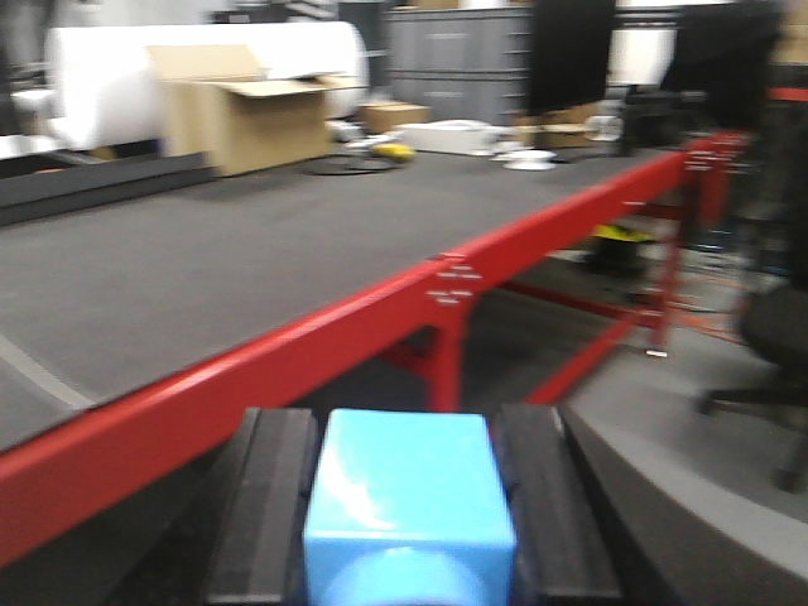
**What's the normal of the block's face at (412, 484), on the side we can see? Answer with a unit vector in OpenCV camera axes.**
x=0.09, y=-0.91, z=-0.41

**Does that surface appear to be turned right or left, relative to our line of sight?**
Right.

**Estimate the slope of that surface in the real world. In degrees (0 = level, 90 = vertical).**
7 deg.

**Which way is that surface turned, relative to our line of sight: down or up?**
Up.

